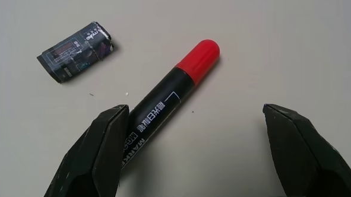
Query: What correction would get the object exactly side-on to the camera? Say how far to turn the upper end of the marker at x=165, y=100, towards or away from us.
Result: turn it towards us by 19°
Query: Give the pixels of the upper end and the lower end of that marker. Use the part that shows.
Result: x=215, y=42 and x=114, y=160
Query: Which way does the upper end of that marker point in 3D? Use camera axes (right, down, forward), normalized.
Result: x=0.61, y=-0.72, z=0.33
